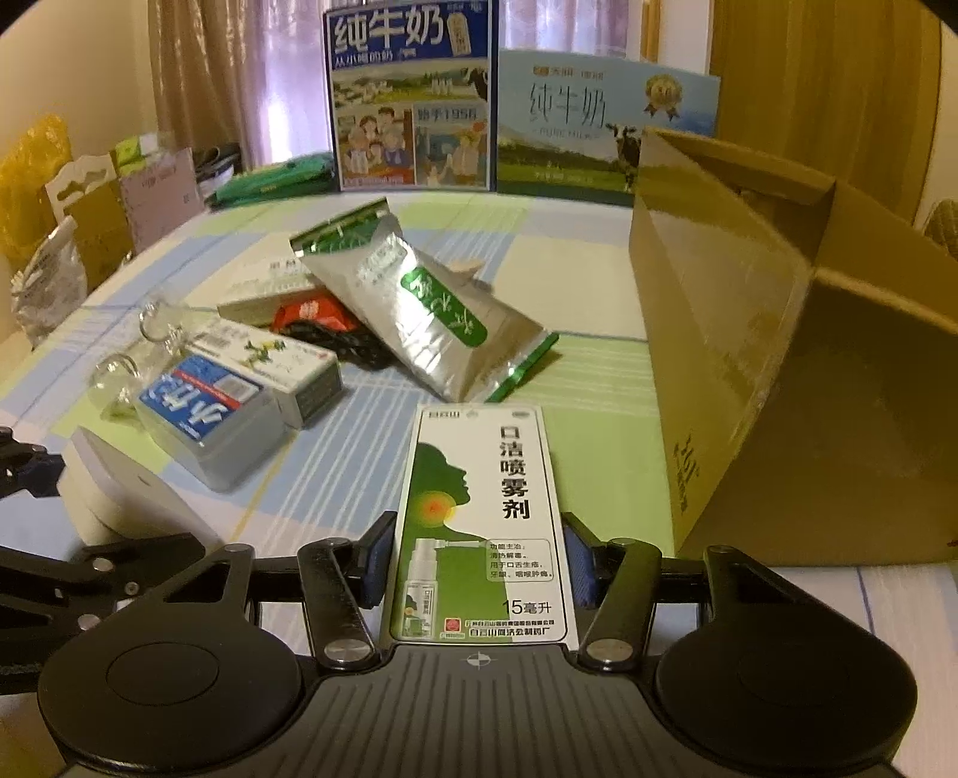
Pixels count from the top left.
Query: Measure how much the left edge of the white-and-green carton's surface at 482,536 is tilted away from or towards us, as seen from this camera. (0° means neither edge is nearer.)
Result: 0 degrees
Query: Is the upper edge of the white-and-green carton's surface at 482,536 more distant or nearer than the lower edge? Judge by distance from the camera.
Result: more distant
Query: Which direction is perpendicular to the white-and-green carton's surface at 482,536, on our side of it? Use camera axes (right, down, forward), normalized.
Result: (-0.01, -0.83, -0.56)
